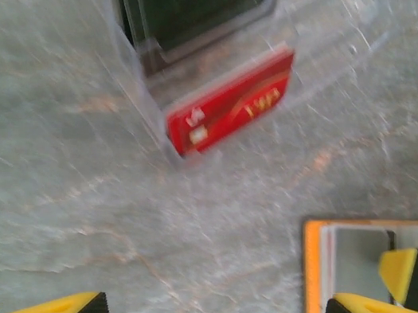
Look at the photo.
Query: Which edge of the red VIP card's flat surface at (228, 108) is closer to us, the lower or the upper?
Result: upper
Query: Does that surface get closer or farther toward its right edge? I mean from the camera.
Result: farther
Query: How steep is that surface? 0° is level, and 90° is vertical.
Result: 65°
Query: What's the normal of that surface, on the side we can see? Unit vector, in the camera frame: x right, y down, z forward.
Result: x=0.59, y=0.68, z=-0.45
